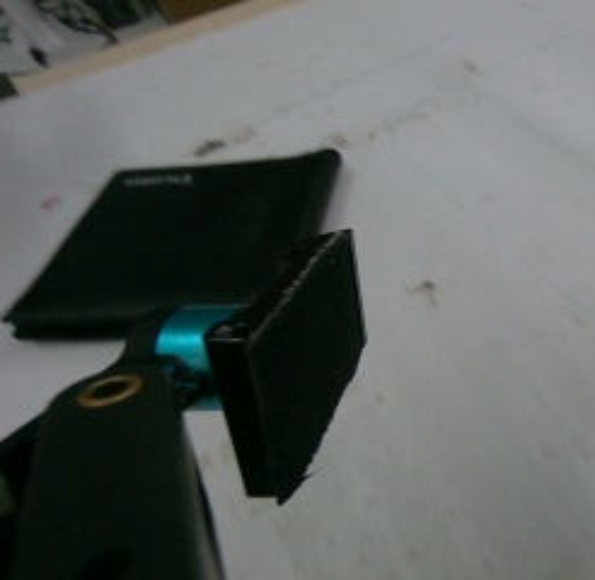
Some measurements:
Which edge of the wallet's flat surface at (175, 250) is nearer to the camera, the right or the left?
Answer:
the right edge
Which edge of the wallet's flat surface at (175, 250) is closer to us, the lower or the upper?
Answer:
the lower edge
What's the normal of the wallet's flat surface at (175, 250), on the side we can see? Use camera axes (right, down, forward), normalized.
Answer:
x=-0.34, y=-0.64, z=-0.69
